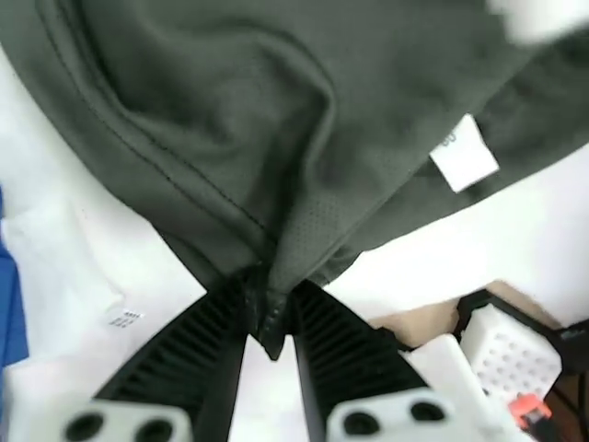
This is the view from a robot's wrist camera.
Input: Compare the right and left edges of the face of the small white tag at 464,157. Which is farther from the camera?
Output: right
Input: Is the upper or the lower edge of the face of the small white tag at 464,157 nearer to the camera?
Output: upper
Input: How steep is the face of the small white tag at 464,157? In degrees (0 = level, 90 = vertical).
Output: 4°
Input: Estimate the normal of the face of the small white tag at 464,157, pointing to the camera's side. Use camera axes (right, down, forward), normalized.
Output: [0.08, 0.43, -0.90]
